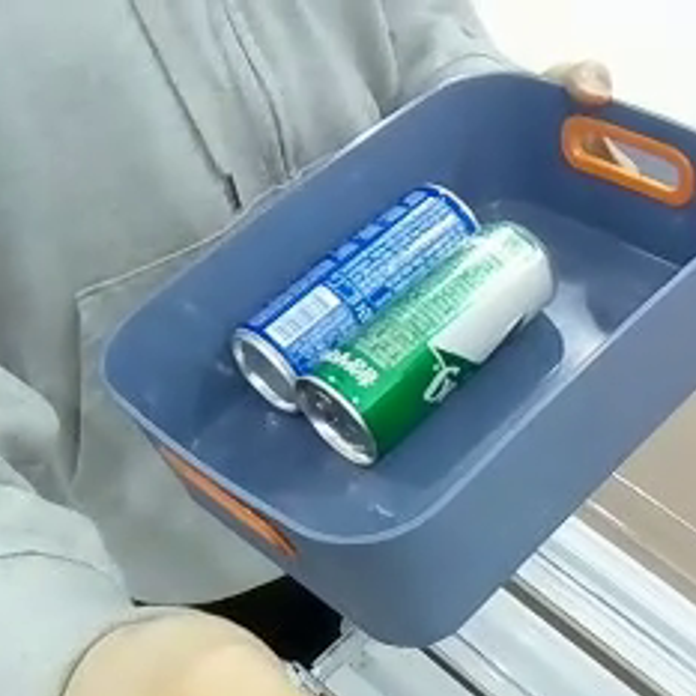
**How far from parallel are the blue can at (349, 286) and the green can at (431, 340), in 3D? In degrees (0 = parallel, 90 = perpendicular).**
3 degrees.

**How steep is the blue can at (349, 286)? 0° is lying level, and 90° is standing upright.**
0 degrees.

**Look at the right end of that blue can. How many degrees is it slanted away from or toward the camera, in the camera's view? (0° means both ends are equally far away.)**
25 degrees away from the camera.

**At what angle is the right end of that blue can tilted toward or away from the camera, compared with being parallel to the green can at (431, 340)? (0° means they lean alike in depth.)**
0 degrees.

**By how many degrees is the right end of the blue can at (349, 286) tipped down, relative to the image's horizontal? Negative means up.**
-38

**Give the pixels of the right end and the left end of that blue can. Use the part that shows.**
(461, 201) and (240, 374)

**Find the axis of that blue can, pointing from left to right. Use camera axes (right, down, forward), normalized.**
[0.71, -0.59, 0.38]

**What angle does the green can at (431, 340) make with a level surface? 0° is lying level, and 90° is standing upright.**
2 degrees.

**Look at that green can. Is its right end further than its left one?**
Yes.

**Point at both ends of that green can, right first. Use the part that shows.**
(538, 242) and (327, 440)

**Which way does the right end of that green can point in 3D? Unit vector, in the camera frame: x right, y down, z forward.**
[0.68, -0.64, 0.37]

